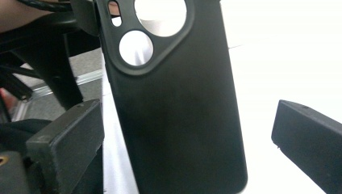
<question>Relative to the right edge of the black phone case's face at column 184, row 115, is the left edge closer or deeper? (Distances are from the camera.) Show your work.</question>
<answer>Normal (right, down, forward): (0.24, 0.16, -0.96)
Result: closer</answer>
